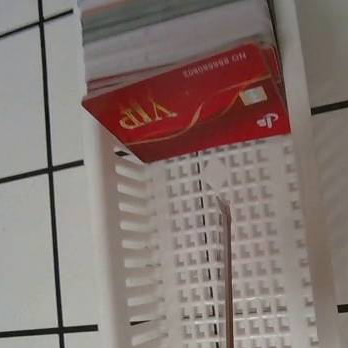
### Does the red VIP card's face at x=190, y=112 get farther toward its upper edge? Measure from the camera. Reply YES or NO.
NO

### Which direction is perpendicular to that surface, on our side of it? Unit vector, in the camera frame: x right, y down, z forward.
[-0.07, 0.85, -0.52]

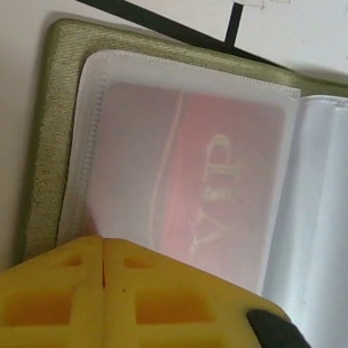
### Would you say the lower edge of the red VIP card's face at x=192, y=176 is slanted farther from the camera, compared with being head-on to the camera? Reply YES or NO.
YES

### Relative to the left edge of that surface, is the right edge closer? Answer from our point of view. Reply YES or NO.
NO

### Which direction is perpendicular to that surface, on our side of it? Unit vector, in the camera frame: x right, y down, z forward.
[0.64, 0.26, -0.72]

